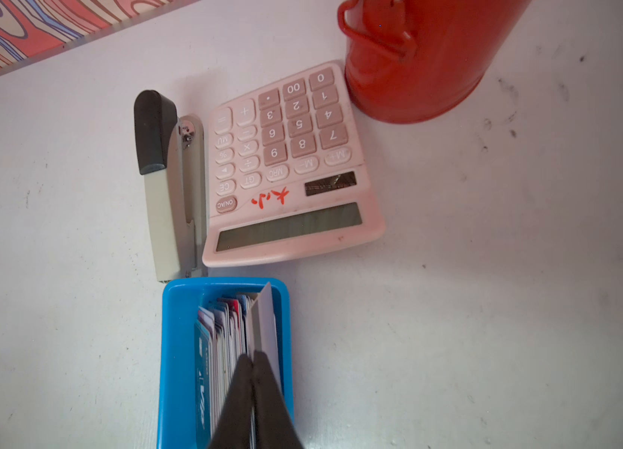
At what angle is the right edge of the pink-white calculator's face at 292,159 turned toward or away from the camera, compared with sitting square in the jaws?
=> 22° toward.
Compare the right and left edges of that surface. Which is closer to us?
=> Right.
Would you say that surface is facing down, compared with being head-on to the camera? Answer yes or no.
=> No.
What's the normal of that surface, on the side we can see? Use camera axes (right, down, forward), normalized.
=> (-0.14, -0.29, -0.95)
